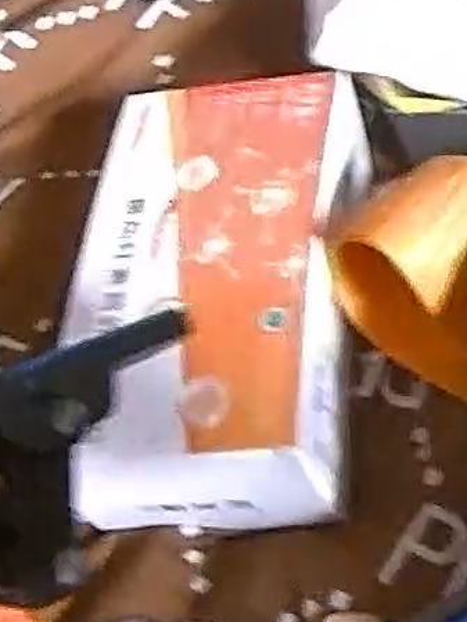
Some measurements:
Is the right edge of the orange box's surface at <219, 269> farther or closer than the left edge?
Closer.

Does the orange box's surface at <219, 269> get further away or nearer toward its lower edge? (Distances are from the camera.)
Nearer.

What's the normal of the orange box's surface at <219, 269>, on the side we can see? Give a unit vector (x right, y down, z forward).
(-0.33, -0.55, -0.77)

